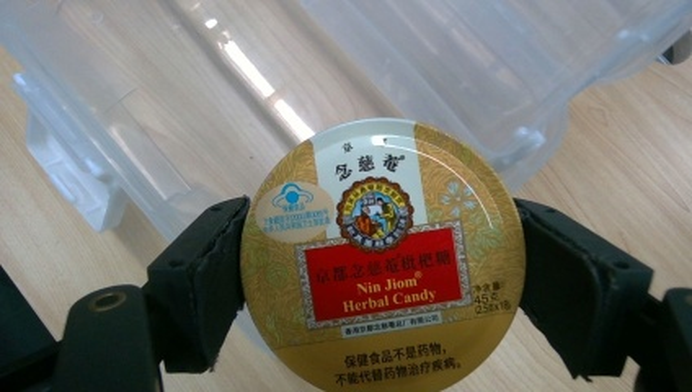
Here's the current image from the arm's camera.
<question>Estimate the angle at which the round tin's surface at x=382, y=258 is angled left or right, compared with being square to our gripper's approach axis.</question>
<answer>0 degrees</answer>
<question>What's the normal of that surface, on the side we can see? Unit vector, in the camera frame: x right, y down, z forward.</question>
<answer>[0.01, 0.02, -1.00]</answer>
